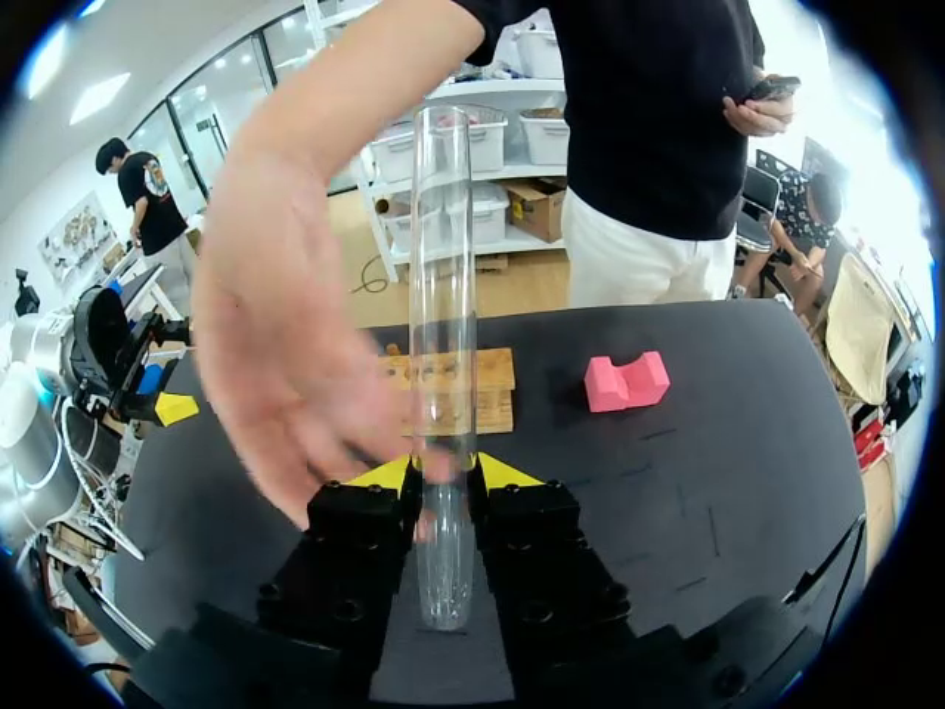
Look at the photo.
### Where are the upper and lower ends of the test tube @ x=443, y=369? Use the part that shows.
x=446, y=106 and x=444, y=630

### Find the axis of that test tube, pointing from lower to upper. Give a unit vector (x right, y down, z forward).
(0.00, -1.00, 0.08)

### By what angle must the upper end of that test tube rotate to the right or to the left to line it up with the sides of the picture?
0 degrees.

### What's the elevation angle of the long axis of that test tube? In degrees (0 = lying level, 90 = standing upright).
34 degrees.

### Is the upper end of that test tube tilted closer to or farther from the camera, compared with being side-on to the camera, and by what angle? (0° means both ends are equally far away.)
3 degrees farther.

